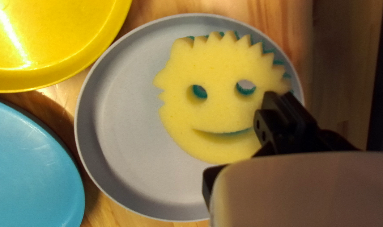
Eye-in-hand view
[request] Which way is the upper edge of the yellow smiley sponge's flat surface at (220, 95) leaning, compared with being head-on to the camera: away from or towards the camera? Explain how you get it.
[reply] Normal (right, down, forward): (-0.13, 0.39, -0.91)
Result: Towards.
